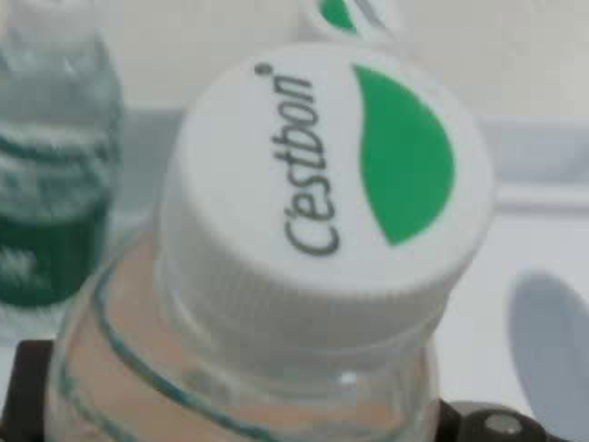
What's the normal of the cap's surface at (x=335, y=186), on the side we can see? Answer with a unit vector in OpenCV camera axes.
(0.19, -0.60, -0.78)
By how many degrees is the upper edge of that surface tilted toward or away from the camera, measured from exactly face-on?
40 degrees away
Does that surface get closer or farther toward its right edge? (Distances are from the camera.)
farther
